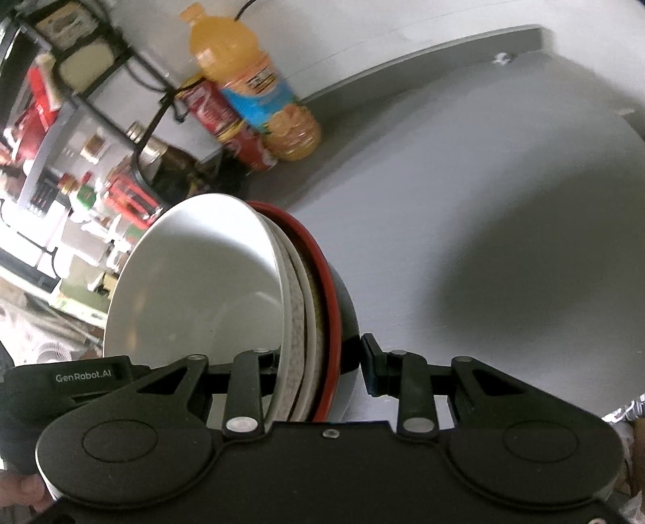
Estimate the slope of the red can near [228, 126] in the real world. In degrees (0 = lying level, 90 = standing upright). 81 degrees
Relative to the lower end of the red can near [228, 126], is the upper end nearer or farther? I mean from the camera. nearer
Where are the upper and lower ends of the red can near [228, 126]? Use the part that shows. [187, 84] and [269, 169]
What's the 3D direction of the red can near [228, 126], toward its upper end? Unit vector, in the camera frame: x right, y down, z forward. (-0.53, -0.51, -0.68)
